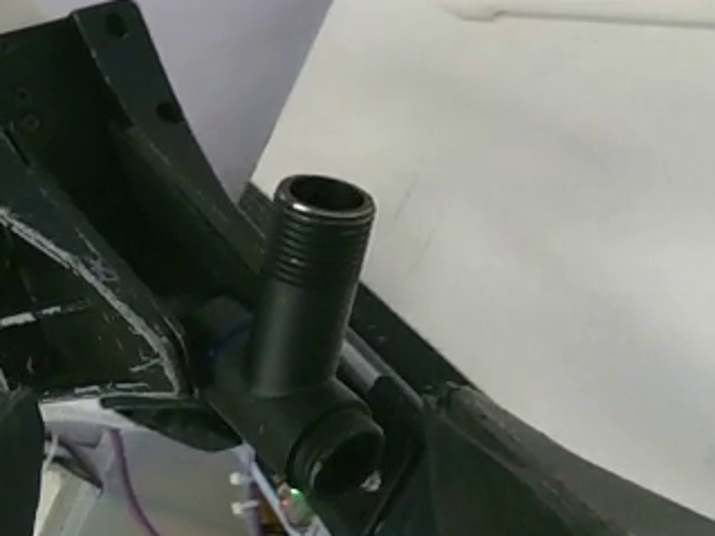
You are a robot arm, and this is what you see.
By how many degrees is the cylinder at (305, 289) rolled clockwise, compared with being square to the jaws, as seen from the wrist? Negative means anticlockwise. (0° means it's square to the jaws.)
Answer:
10
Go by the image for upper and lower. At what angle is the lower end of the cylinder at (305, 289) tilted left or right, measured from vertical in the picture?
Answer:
Left by 12 deg
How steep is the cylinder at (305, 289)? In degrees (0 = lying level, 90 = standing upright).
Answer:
17 deg
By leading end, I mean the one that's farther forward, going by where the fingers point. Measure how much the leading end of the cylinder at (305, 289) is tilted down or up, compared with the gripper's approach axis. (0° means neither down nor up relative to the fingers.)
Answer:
Up by 66 deg
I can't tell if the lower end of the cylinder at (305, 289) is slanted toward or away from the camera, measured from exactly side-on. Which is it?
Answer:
Away from the camera
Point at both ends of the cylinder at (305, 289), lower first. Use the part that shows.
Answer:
(281, 400) and (329, 178)
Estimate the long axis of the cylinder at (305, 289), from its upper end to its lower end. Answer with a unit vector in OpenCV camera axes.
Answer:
(-0.22, 0.90, 0.39)
